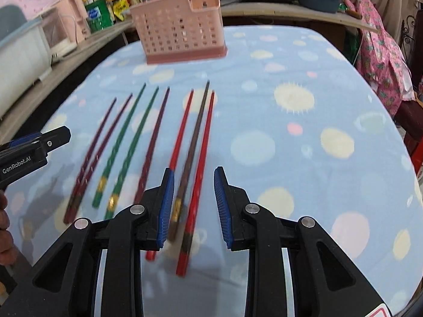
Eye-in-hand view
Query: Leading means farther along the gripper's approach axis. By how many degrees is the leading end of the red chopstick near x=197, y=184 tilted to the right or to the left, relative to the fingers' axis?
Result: To the right by 11 degrees.
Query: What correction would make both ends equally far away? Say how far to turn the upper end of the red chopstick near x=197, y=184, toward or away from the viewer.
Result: Turn it toward the viewer by 33 degrees.
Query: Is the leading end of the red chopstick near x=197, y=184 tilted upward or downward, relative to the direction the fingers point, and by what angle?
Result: Upward by 32 degrees.
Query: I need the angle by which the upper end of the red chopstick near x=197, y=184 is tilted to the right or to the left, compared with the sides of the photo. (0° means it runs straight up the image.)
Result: To the right by 10 degrees.
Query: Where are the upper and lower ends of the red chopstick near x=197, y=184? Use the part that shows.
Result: x=213, y=91 and x=180, y=276
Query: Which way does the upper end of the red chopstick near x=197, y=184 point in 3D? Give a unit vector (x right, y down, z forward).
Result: x=0.11, y=-0.82, z=0.56
